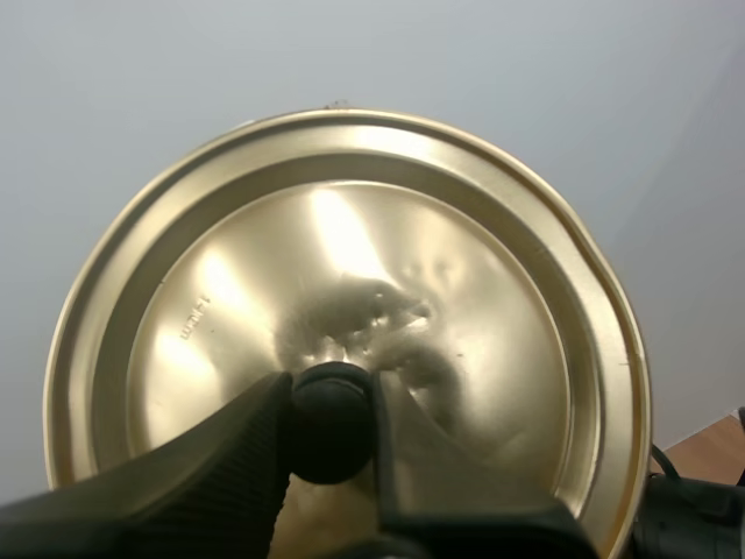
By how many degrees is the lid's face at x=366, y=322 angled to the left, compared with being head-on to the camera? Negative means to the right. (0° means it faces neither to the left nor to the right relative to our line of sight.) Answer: 5
